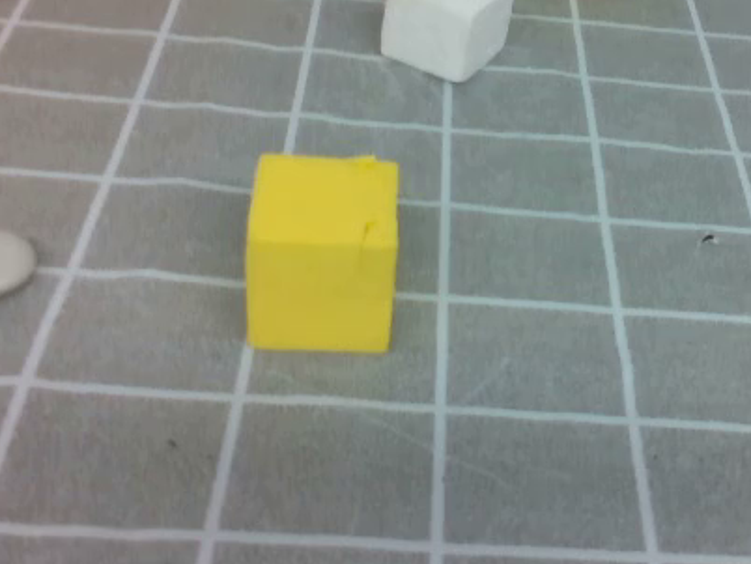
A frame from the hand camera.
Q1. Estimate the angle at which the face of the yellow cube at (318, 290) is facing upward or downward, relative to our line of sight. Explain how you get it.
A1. Normal (right, down, forward): [-0.01, 0.66, -0.75]
Result: Down by 42°.

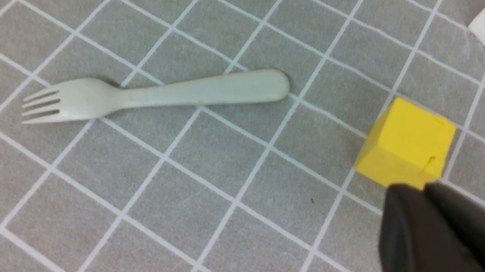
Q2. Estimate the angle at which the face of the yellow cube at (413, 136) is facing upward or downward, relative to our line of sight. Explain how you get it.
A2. Normal (right, down, forward): [0.15, -0.39, -0.91]
Result: Up by 26°.

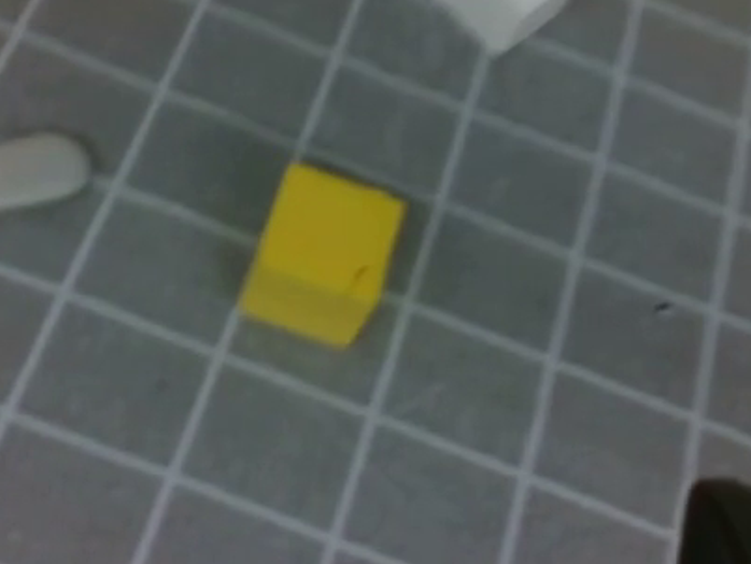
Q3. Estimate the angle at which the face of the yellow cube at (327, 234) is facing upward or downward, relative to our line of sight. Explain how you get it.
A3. Normal (right, down, forward): [0.28, -0.38, -0.88]
Result: Up by 26°.

